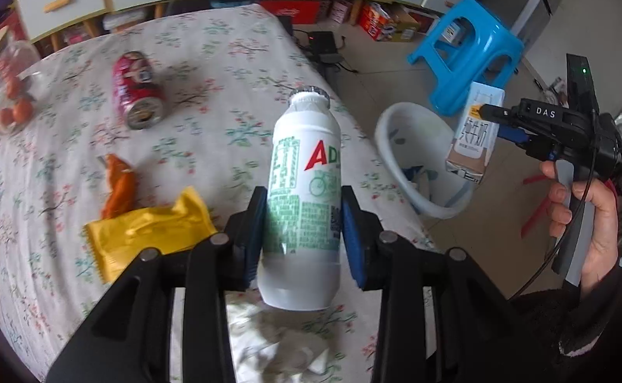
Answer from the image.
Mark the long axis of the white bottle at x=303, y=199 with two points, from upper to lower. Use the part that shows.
x=310, y=86 and x=295, y=310
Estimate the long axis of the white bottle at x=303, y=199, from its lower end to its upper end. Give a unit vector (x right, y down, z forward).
[0.06, -0.97, 0.22]
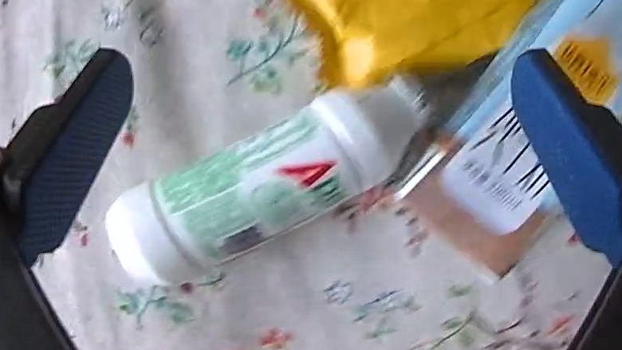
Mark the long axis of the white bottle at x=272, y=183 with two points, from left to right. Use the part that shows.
x=114, y=252 and x=422, y=97
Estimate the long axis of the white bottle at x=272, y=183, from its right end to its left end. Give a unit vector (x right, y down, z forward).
[-0.87, 0.49, -0.08]
